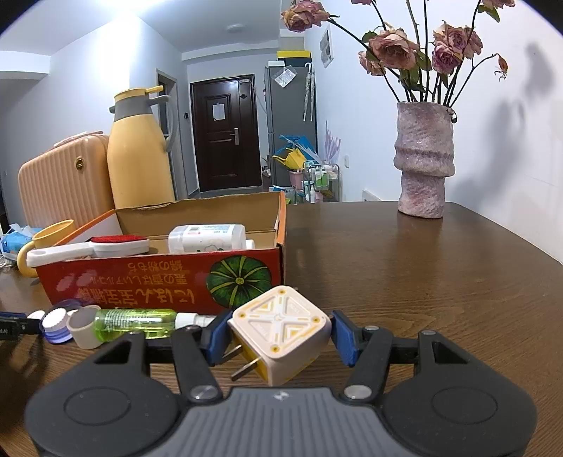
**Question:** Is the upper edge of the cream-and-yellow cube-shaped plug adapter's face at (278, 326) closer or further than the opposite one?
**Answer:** further

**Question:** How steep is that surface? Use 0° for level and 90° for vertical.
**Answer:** 11 deg

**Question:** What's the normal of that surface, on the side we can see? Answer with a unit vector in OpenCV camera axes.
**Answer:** x=0.01, y=-0.87, z=-0.50

